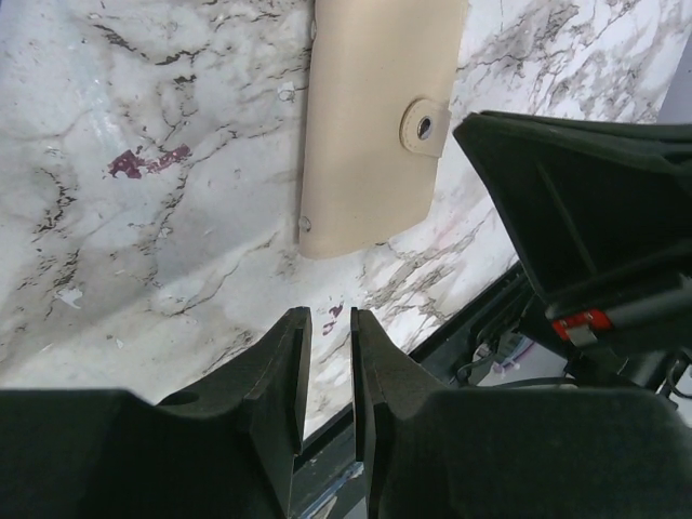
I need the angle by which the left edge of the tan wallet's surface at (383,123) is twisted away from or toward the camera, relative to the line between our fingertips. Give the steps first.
Normal (right, down, forward): [0.63, 0.44, -0.64]
Line between the fingertips: [1.00, 0.00, -0.01]
Result: 40° toward the camera.
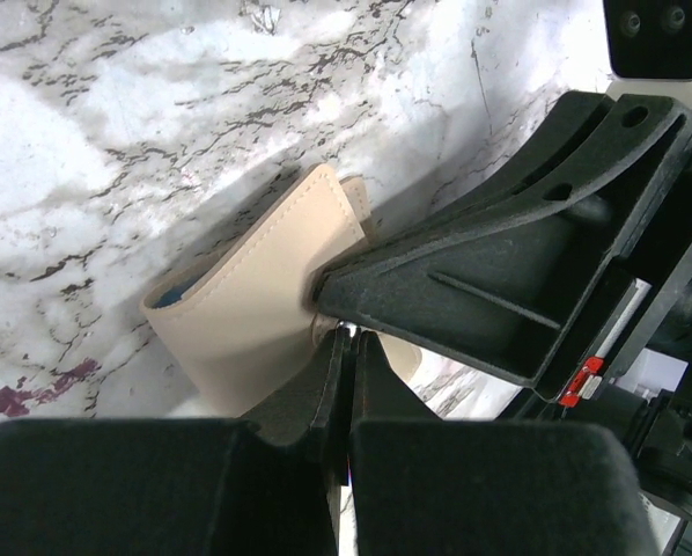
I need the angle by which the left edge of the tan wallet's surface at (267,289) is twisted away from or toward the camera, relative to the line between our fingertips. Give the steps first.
Normal (right, down, forward): [0.66, 0.31, -0.69]
Line between the fingertips: [1.00, 0.00, -0.06]
Result: 44° toward the camera.
